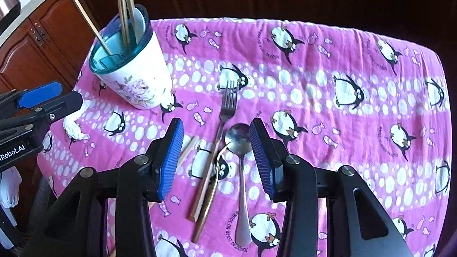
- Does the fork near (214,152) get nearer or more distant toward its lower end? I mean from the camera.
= Nearer.
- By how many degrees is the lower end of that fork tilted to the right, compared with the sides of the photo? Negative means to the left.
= -17
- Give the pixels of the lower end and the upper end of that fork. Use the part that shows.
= (191,221) and (234,82)
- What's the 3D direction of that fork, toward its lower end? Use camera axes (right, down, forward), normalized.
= (-0.24, 0.88, -0.41)
